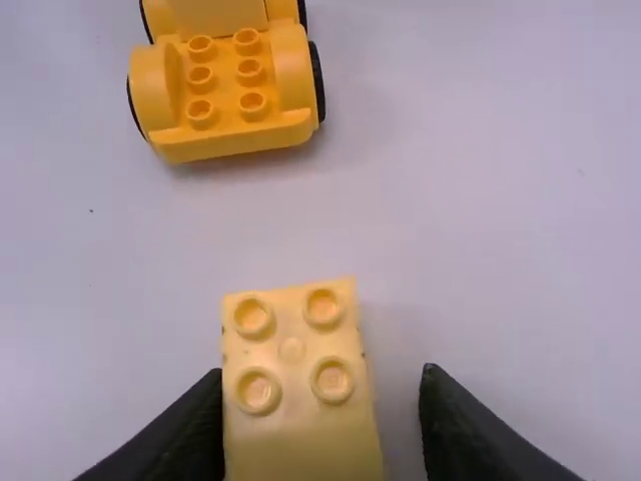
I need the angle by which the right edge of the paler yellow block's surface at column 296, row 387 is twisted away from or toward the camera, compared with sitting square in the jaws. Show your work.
Normal (right, down, forward): x=0.01, y=-0.45, z=-0.90
Line between the fingertips: x=1.00, y=-0.01, z=-0.01
Result: away by 1°
